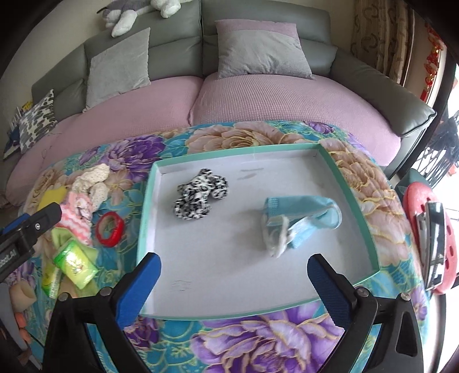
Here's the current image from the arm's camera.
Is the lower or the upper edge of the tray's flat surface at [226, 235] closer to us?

The lower edge

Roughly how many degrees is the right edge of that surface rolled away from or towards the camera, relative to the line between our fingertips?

4° towards the camera

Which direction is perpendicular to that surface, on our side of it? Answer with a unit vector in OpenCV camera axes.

x=-0.07, y=-0.60, z=-0.79

